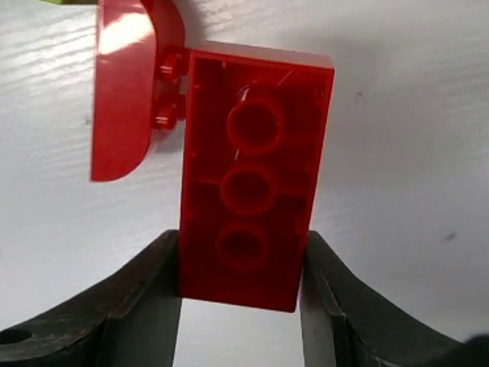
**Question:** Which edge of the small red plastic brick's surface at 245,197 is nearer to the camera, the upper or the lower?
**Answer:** upper

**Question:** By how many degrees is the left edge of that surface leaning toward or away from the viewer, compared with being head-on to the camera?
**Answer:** 7° away

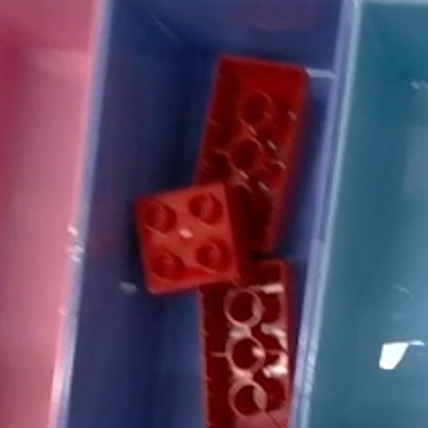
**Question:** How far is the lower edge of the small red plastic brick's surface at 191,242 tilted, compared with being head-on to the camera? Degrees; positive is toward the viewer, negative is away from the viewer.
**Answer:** 6

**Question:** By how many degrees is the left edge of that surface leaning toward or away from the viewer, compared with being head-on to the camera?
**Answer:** 20° away

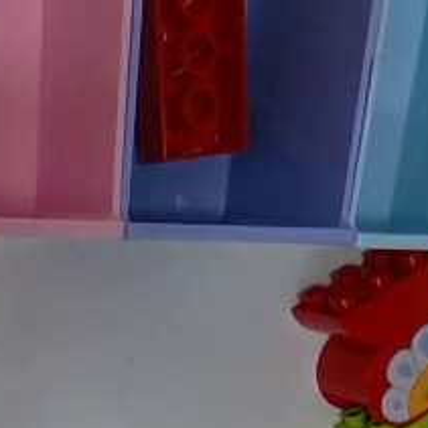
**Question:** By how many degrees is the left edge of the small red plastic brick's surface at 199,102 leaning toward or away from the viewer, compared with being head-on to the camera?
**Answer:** 21° toward

